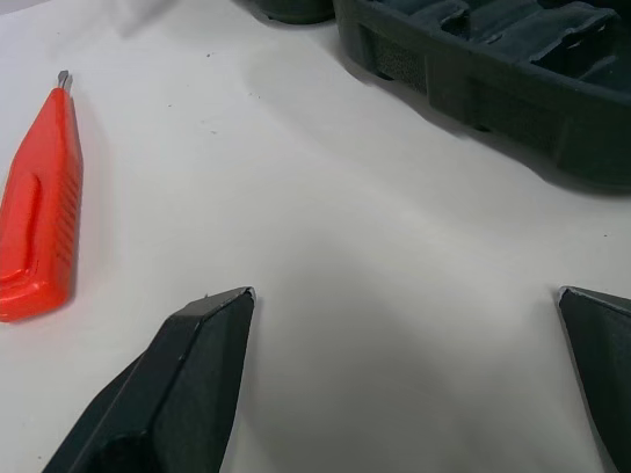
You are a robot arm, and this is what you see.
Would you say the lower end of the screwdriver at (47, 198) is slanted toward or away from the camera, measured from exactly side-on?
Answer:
Toward the camera.
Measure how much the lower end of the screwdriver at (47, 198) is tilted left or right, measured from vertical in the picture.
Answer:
Left by 6°.
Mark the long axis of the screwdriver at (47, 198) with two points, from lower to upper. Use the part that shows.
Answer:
(34, 322) and (60, 69)
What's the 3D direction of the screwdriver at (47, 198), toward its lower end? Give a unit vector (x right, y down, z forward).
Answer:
x=0.26, y=0.70, z=-0.66
